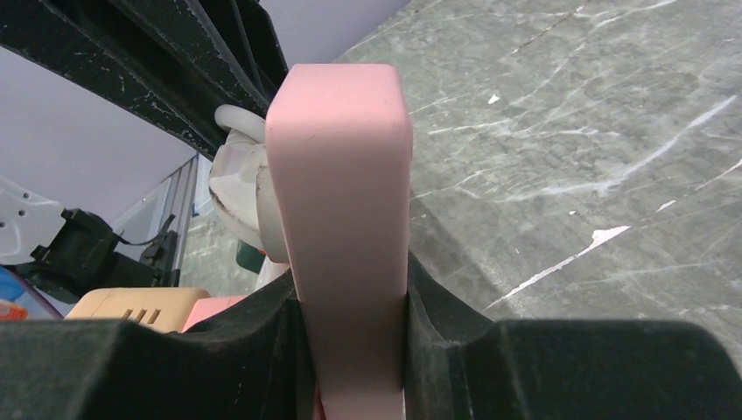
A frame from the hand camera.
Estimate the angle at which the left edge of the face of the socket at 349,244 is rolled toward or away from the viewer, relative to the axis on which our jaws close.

3 deg toward the viewer

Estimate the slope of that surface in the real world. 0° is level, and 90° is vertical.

77 deg

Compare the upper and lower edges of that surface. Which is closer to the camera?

the upper edge

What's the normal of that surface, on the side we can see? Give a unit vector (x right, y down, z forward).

(0.03, 0.54, -0.84)

